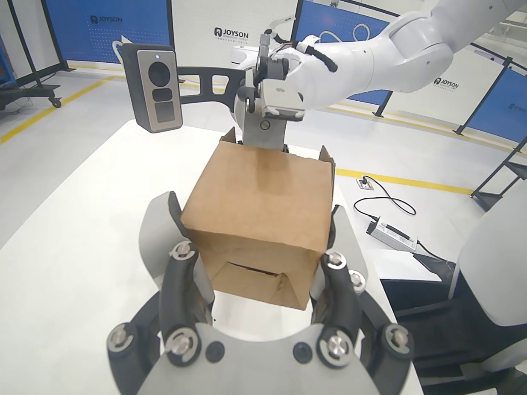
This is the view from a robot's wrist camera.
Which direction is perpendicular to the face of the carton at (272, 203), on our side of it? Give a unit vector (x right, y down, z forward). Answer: [0.07, -0.62, -0.78]
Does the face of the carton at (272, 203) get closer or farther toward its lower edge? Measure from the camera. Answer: Closer
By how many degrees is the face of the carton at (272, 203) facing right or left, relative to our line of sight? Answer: 7° right
